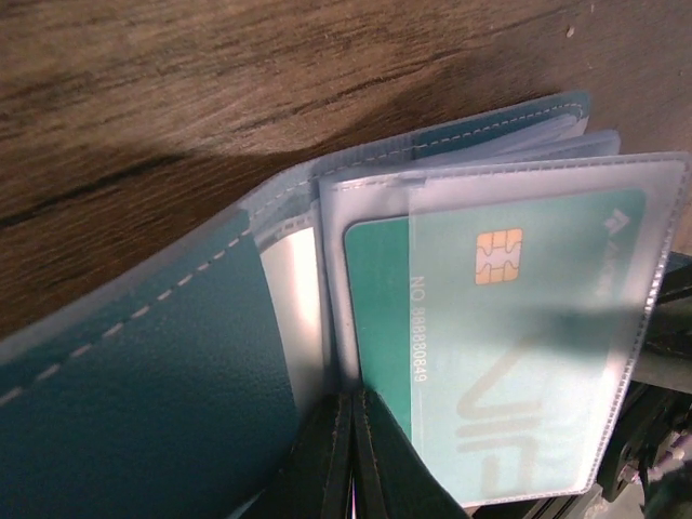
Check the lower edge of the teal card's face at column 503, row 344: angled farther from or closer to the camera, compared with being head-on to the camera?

Farther.

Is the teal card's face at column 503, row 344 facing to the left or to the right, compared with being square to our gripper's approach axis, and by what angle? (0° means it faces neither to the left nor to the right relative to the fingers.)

4° right.

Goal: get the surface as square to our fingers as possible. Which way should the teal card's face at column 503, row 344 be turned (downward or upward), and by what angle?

Turn it 4° up.

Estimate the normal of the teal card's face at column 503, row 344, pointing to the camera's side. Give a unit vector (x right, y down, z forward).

[0.06, 0.47, -0.88]

